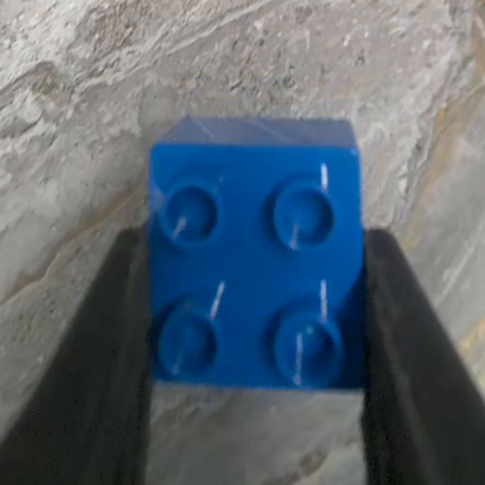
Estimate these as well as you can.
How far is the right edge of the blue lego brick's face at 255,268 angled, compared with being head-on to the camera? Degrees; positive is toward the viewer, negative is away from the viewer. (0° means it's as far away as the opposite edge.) 6
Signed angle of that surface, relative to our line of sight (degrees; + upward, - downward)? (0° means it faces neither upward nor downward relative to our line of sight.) -20
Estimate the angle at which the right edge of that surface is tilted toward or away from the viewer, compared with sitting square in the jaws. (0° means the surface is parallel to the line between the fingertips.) 5 degrees toward
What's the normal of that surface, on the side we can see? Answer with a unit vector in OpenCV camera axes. (-0.11, 0.31, -0.94)
